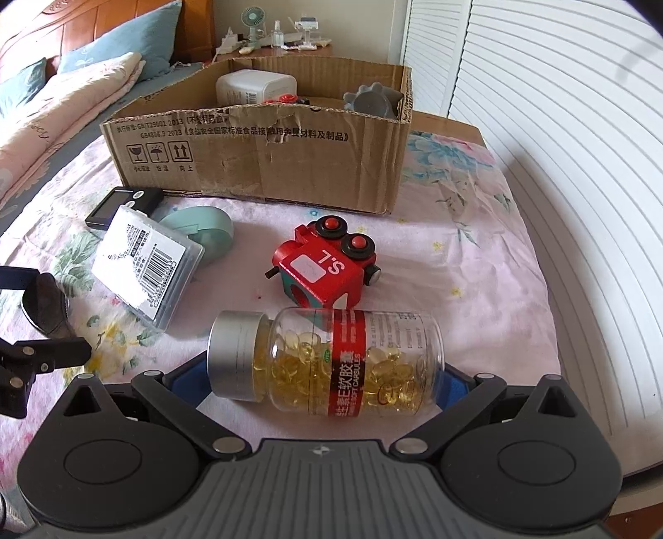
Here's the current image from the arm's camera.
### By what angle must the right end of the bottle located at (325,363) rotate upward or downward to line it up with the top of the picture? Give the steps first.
Ends: right (443,365); left (207,354)
Result: Turn it 3° up.

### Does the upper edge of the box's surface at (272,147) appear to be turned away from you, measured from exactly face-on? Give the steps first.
Normal (right, down, forward): x=-0.20, y=0.73, z=-0.65
Result: Nope.

